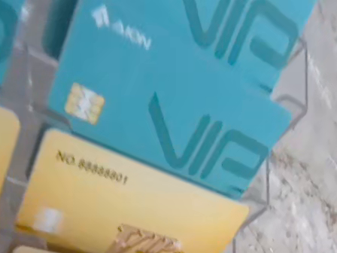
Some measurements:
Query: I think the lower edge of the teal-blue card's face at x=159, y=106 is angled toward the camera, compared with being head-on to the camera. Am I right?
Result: No
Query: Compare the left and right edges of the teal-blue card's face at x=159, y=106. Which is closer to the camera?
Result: Left
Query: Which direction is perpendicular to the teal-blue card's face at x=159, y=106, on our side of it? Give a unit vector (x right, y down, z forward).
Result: [0.37, 0.51, -0.78]
